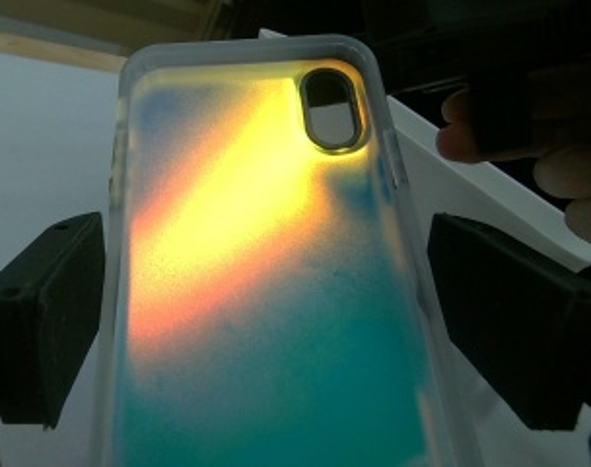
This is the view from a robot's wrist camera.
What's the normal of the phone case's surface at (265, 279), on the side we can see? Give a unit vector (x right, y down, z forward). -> (0.12, -0.42, -0.90)
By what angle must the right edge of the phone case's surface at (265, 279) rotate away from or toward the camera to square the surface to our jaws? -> Turn it away from the camera by 2 deg
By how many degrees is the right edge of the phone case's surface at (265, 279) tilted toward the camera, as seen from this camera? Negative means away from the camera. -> -4
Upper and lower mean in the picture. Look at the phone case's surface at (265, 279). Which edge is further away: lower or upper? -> The upper edge
